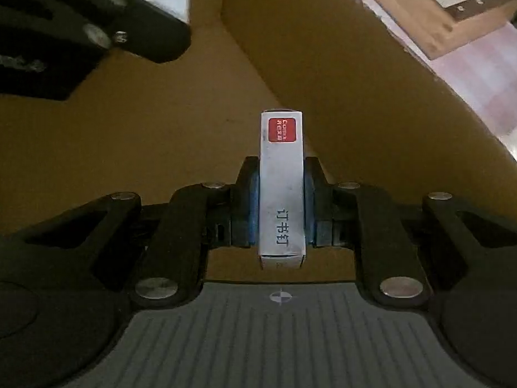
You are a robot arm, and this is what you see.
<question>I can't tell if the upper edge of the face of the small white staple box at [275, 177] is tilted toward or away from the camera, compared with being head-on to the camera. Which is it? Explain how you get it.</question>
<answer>Normal (right, down, forward): (-0.05, -0.49, -0.87)
Result: Away</answer>
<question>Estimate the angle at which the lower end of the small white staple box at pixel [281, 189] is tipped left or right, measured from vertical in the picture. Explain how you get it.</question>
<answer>Ends: lower [281, 267]; upper [280, 110]
Result: 0 degrees</answer>
